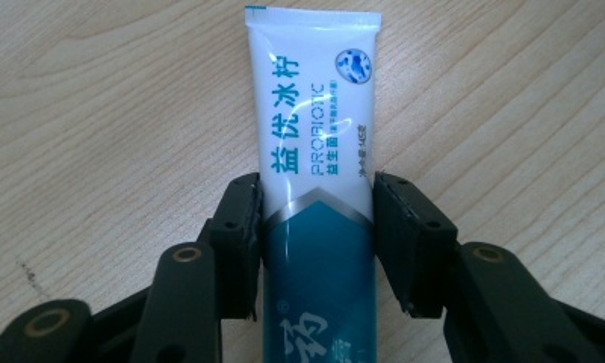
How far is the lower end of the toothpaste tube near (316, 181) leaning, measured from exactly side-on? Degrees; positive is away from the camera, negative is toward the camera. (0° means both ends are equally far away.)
-14
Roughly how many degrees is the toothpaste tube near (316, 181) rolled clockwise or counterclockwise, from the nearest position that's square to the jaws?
2° counterclockwise
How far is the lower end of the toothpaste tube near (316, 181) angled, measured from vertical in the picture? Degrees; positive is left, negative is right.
-3
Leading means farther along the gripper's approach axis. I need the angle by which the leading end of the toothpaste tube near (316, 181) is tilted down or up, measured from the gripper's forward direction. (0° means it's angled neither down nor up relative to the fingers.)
61° up
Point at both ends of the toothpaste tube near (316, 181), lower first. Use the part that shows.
(326, 362) and (306, 0)
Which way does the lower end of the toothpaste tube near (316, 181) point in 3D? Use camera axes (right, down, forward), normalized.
[0.04, 0.98, -0.19]
